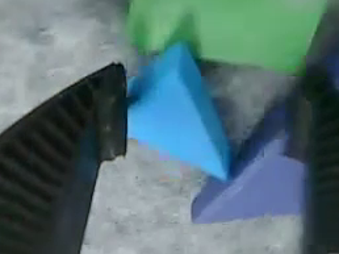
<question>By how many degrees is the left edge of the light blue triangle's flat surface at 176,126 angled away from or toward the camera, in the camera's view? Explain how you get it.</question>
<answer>Normal (right, down, forward): [-0.10, 0.81, -0.58]
Result: away from the camera by 9 degrees</answer>
